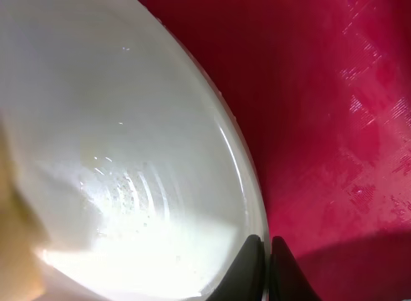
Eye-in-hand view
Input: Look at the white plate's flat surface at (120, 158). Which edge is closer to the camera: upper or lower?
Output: Upper.
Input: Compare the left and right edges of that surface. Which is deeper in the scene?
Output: Left.
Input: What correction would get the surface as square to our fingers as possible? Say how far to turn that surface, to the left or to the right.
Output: Turn it right by 13°.
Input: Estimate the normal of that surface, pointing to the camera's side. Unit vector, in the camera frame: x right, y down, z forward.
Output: (-0.41, 0.35, -0.84)
